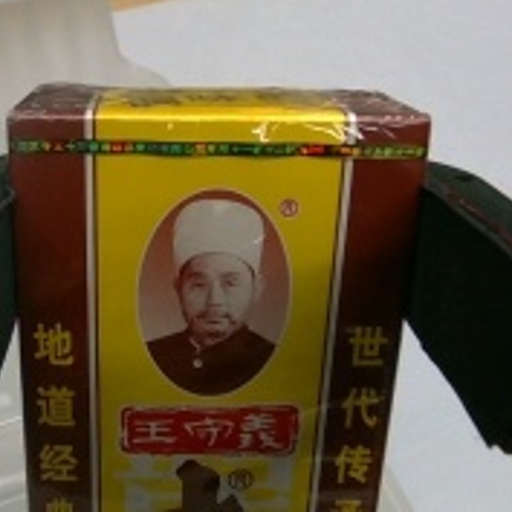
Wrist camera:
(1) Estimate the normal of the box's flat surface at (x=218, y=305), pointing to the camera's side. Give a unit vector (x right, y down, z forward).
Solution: (0.14, 0.35, -0.93)
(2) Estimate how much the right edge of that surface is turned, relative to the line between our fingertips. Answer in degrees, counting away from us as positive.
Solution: -1
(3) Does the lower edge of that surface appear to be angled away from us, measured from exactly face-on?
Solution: yes
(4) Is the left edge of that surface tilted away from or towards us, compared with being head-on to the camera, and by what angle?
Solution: towards us by 5 degrees
